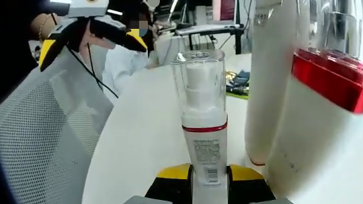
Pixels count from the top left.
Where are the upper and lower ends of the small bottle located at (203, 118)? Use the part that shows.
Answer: (198, 50) and (210, 185)
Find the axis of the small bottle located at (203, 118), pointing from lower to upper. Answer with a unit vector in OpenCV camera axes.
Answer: [-0.14, -0.91, -0.38]
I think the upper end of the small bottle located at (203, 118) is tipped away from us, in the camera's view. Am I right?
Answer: no
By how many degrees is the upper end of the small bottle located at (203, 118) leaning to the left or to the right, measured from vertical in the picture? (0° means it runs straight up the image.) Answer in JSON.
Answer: {"direction": "left", "degrees": 5}
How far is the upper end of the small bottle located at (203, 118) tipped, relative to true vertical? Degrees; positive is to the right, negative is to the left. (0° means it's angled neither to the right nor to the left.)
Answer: 1
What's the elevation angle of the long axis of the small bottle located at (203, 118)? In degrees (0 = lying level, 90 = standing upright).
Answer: 83 deg
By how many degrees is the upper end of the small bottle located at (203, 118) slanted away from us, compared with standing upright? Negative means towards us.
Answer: 7
